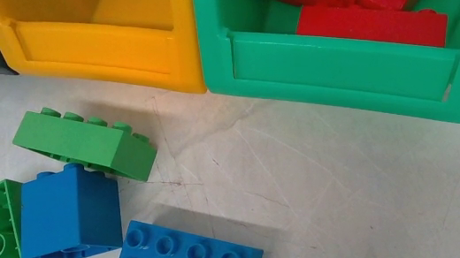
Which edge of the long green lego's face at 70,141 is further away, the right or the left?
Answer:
Left.
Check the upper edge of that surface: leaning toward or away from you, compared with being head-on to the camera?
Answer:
Away.
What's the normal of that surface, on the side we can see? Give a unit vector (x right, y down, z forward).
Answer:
[-0.34, -0.33, -0.88]
